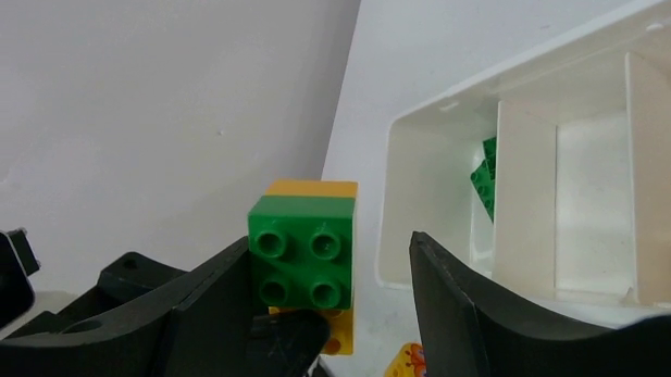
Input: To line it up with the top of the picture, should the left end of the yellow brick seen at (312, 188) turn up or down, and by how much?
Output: Turn it 2° down
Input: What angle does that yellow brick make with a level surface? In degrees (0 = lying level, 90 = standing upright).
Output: 58°
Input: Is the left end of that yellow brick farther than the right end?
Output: Yes
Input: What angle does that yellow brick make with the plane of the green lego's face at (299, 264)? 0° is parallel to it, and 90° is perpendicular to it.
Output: 1°
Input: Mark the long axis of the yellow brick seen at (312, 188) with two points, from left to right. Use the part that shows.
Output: (266, 187) and (357, 190)
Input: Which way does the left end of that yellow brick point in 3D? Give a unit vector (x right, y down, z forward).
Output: x=-0.99, y=-0.03, z=0.11
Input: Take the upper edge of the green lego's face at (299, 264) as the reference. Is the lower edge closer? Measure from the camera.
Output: No
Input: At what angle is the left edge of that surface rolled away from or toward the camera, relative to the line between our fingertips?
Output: 3° away
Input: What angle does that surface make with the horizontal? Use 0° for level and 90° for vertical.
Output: 65°
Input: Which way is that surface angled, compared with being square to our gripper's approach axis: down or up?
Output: Up
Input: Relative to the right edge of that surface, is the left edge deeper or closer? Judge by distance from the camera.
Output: Deeper
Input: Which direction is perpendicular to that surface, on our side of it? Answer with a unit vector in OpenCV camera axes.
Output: x=-0.09, y=0.28, z=-0.96
